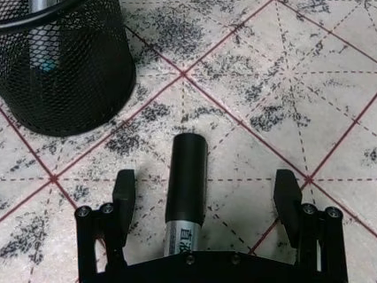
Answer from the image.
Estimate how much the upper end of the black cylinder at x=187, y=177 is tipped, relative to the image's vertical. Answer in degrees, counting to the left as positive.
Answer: -2
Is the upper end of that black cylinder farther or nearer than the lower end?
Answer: Farther.
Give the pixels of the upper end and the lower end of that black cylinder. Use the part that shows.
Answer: x=189, y=133 and x=185, y=223
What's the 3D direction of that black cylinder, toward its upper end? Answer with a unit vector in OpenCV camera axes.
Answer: x=0.04, y=-0.91, z=0.41
